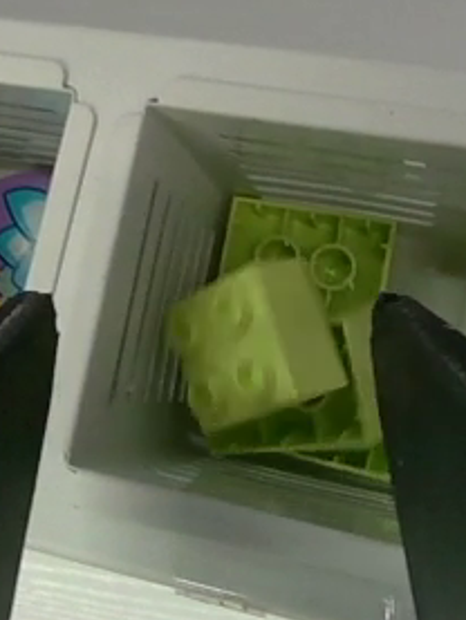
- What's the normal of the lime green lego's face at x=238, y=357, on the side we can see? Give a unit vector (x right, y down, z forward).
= [-0.47, -0.12, -0.87]
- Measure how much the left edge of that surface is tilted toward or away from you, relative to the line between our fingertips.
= 29° away
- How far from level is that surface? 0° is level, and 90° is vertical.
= 19°
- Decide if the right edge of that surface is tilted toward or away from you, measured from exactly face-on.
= toward
